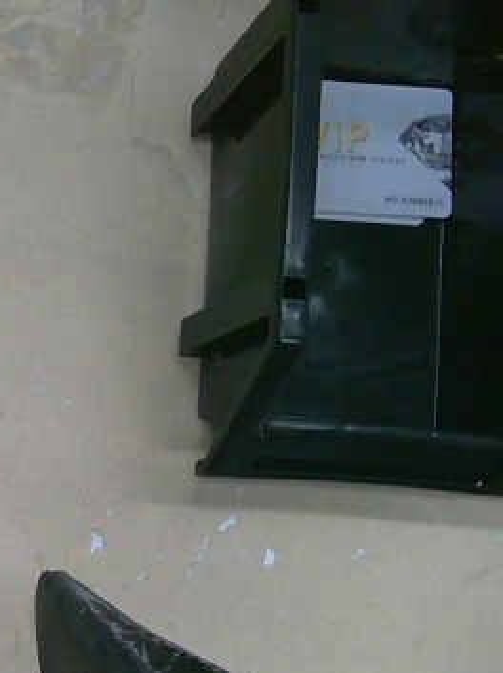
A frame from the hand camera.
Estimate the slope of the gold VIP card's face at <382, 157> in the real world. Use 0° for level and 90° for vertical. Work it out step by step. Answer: Normal (right, down, forward): [0.46, -0.16, -0.87]
Up: [0.45, -0.19, -0.87]
Result: 2°.
